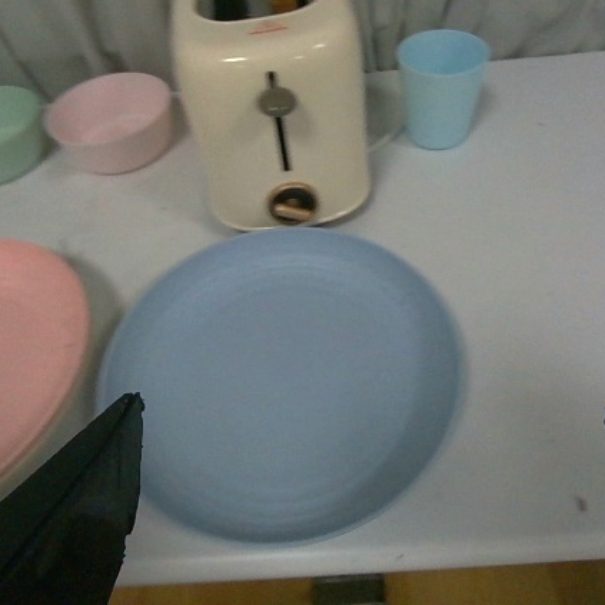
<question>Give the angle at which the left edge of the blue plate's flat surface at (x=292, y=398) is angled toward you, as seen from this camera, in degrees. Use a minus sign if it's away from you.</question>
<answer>-8</answer>
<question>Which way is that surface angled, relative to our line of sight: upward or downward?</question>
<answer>up</answer>
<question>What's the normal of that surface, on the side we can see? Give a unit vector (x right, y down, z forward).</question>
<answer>x=-0.11, y=-0.59, z=-0.80</answer>
